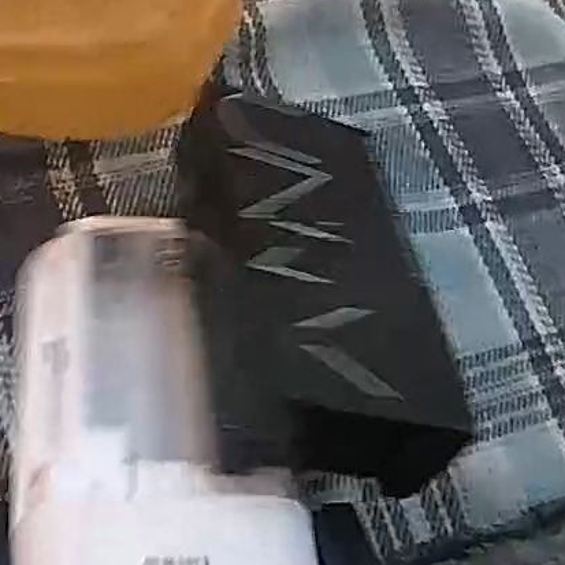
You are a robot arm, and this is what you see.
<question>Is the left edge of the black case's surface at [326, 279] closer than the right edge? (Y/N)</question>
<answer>Y</answer>
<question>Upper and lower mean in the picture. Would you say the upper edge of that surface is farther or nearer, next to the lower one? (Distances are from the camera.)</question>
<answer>farther</answer>
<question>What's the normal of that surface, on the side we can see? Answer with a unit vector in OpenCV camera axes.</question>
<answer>[0.32, -0.64, -0.70]</answer>
